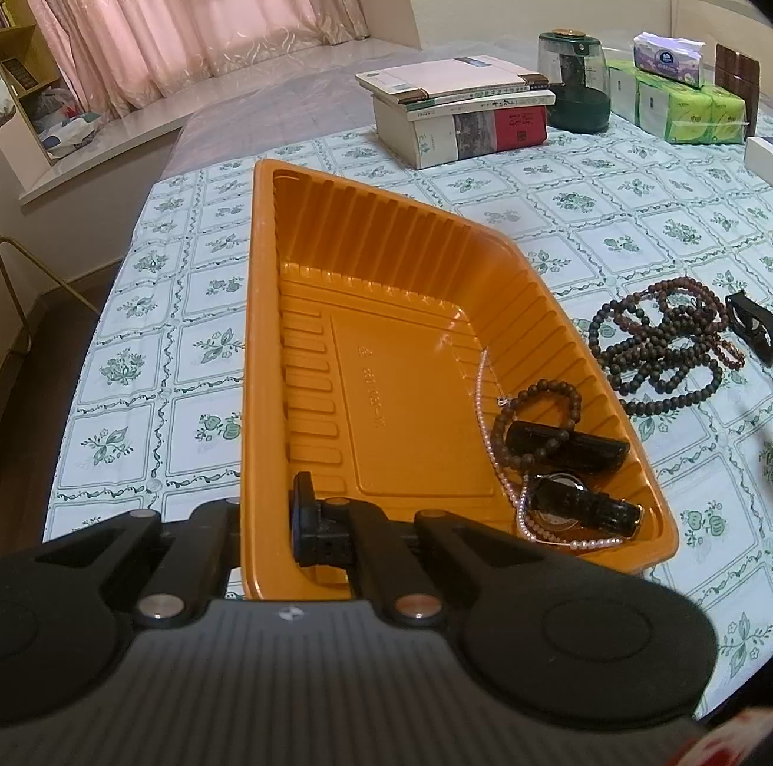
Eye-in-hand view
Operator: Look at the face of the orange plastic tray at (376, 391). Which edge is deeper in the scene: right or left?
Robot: The right edge
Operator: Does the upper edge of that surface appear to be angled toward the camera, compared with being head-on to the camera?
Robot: No
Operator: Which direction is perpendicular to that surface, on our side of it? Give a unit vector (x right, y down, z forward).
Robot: x=0.44, y=-0.62, z=-0.65
